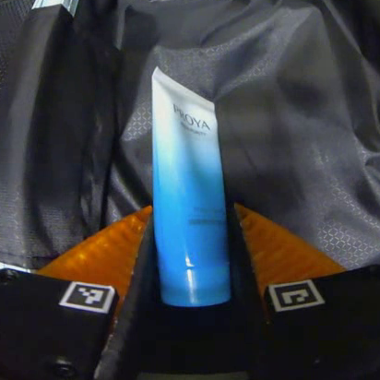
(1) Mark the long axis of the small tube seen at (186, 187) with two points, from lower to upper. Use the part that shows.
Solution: (196, 306) and (179, 66)
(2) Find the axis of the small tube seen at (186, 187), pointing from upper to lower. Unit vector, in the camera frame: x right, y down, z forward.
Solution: (0.06, 0.95, -0.32)
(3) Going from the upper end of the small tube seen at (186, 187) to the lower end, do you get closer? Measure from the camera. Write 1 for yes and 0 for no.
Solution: 1
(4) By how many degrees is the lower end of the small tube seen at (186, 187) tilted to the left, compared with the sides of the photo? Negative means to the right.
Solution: -4
